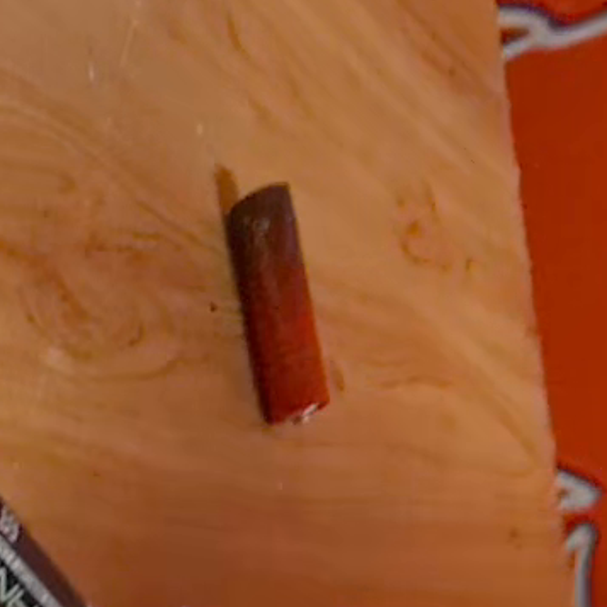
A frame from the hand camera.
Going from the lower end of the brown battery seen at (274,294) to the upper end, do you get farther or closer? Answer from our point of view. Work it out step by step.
Ends: upper (246,160); lower (300,419)
Axis, lower to upper (right, down, forward): x=-0.30, y=-0.93, z=0.21
Result: farther
